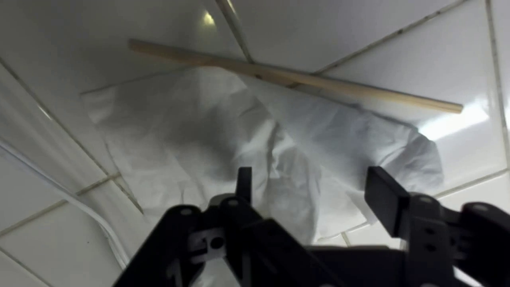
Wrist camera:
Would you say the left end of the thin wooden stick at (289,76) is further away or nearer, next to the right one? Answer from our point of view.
nearer

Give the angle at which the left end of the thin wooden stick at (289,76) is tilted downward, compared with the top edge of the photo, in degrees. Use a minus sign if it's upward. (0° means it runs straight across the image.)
-11

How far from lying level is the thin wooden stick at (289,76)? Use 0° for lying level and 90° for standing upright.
0 degrees

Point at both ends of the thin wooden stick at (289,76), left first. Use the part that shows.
(128,46) and (462,109)

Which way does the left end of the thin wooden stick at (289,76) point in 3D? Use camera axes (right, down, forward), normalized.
[-0.98, -0.17, -0.07]

